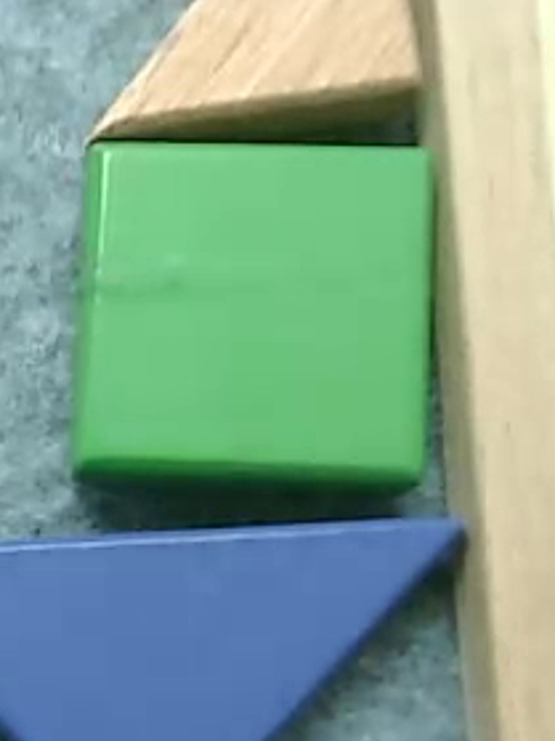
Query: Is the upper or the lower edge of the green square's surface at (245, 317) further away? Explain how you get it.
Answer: Normal (right, down, forward): (0.22, -0.26, -0.94)
Result: The upper edge.
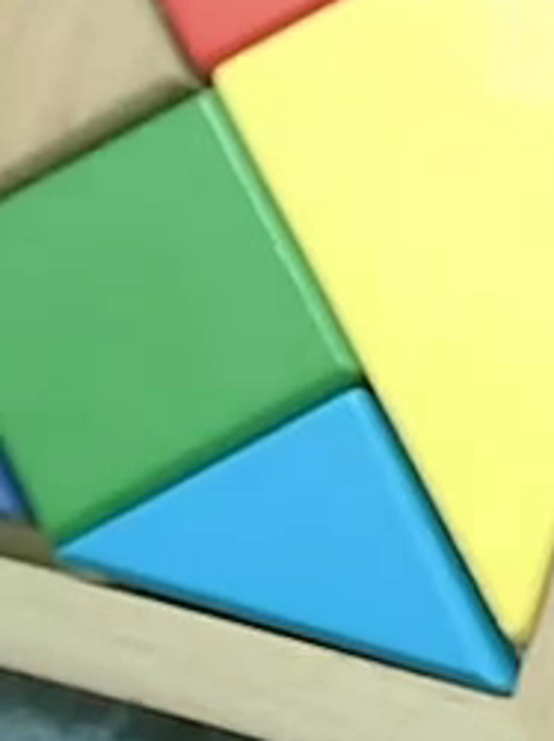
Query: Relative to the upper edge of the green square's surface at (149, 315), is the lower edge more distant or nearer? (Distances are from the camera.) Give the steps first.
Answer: Normal (right, down, forward): (-0.46, -0.21, -0.86)
Result: Nearer.
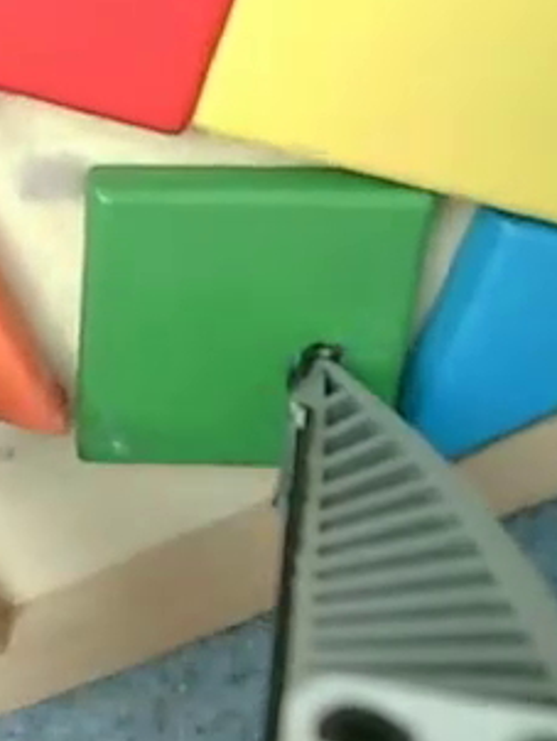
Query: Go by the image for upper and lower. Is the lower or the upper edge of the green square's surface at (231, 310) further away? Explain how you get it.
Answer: Normal (right, down, forward): (0.18, 0.52, -0.83)
Result: The lower edge.
